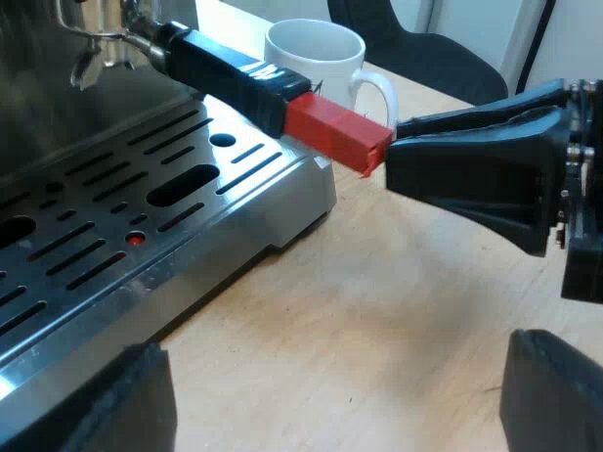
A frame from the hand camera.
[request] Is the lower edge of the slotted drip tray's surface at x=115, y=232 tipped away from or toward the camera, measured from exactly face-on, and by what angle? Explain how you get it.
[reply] Normal (right, down, forward): x=0.10, y=-0.77, z=-0.64
Result: Toward the camera by 50 degrees
